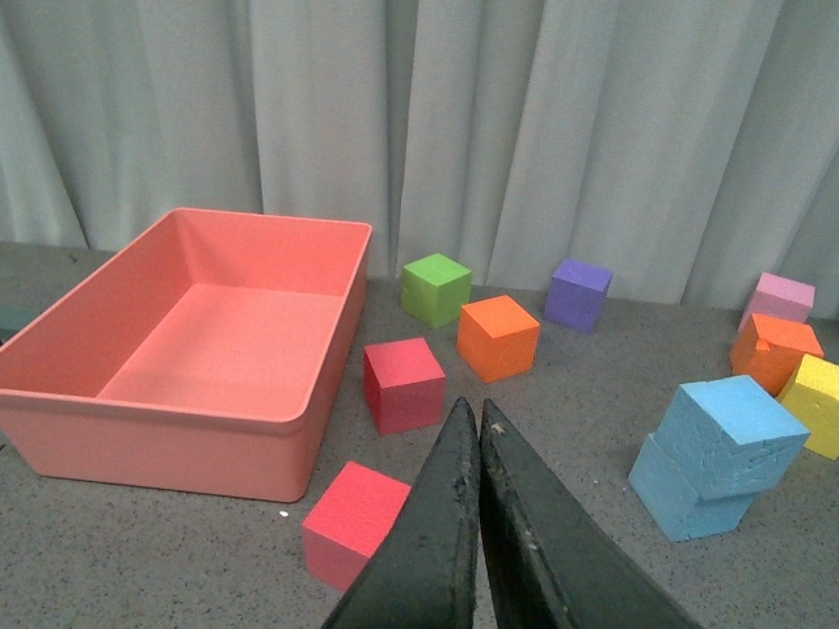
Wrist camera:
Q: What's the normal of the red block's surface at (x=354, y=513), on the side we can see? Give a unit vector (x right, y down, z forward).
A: [0.04, -0.82, -0.56]
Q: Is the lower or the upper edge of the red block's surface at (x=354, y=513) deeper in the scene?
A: the upper edge
